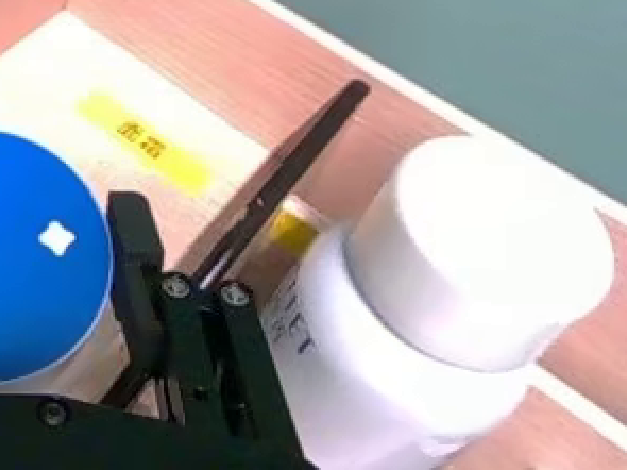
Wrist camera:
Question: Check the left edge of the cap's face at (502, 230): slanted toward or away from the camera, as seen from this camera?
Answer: toward the camera

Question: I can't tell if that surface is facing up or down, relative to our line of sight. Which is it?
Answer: up

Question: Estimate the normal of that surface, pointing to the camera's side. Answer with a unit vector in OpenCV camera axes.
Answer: x=0.29, y=-0.43, z=-0.85

